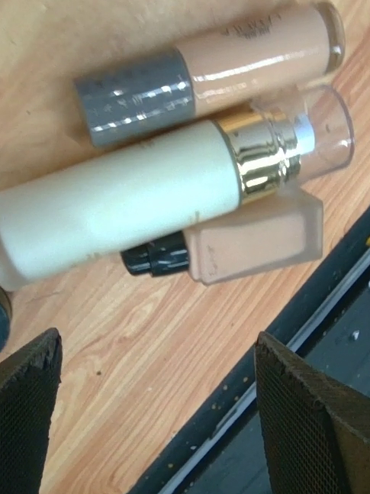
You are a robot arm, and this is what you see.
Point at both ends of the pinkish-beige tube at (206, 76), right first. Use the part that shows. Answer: (342, 32) and (82, 117)
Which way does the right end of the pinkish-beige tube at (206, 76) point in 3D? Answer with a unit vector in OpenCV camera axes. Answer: [0.93, -0.34, 0.16]
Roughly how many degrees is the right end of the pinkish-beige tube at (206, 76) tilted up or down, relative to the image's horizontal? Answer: Up by 18°
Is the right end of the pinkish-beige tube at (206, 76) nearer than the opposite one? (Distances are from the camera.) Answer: Nope
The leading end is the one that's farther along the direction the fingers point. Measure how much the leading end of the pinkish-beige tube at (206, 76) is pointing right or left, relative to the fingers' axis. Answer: Right by 71°
